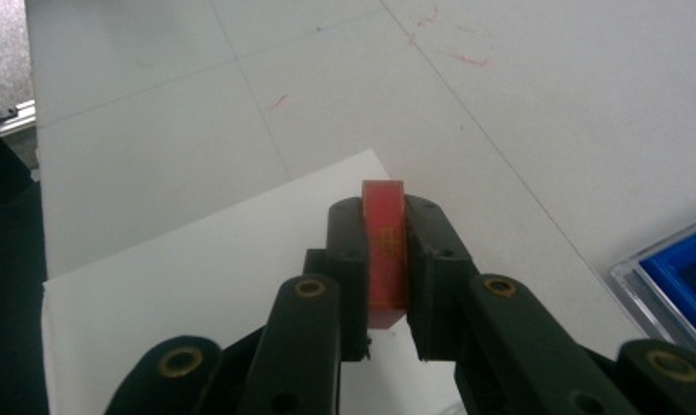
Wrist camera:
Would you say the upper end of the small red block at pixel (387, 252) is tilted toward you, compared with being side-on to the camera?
No
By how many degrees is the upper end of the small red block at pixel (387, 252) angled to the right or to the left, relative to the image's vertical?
Left by 2°
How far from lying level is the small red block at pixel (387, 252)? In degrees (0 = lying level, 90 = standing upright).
3°
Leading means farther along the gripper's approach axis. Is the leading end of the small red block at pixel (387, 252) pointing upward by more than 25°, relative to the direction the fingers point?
Yes
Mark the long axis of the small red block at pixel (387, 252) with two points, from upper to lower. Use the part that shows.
(384, 180) and (389, 327)
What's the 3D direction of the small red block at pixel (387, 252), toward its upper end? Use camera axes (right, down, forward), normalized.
(0.02, -0.88, 0.48)
